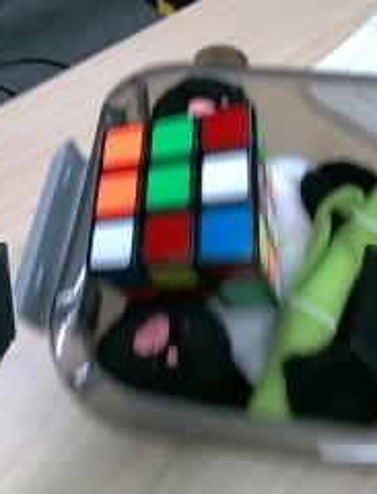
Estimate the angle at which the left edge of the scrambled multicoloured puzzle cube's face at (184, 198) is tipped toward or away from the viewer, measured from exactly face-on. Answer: 14 degrees away from the viewer.
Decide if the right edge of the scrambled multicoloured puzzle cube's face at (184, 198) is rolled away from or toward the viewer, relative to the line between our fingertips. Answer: Toward the viewer.
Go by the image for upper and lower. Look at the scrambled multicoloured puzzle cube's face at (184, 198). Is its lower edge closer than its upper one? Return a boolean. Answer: True
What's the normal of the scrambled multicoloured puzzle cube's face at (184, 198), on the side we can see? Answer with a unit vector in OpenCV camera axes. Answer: [-0.20, -0.42, -0.89]
